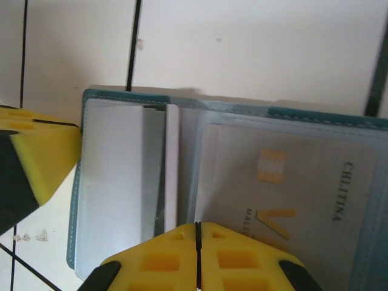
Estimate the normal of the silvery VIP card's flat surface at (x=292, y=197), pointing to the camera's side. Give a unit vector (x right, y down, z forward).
[-0.46, 0.00, -0.89]
